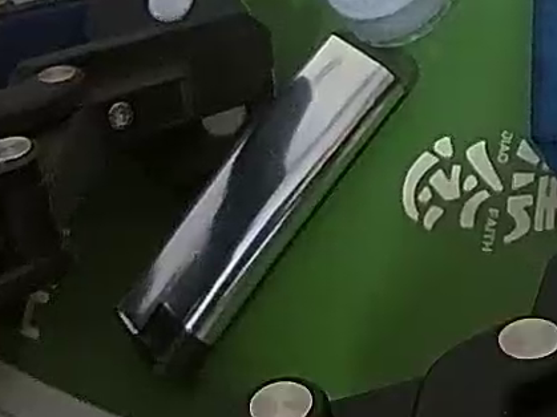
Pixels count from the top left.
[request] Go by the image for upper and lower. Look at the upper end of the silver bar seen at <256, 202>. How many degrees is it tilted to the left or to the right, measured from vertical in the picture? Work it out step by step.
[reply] Ends: upper <373, 48>; lower <148, 360>
Result: 36° to the right
